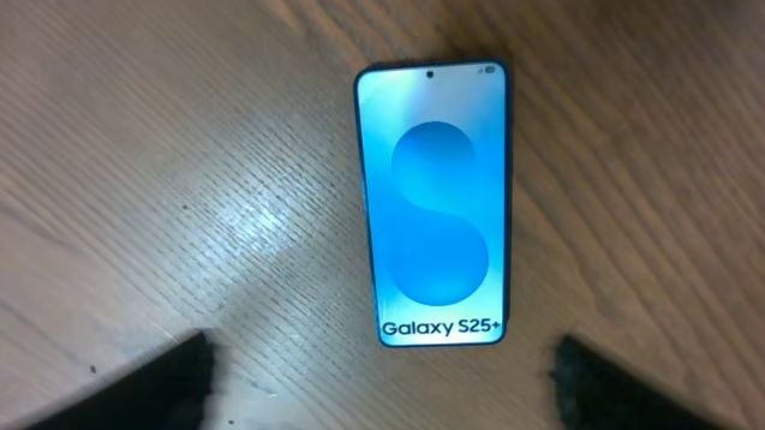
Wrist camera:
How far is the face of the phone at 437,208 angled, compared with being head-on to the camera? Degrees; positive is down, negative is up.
16
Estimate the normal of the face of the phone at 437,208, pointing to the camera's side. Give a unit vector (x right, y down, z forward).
[-0.05, 0.30, -0.95]
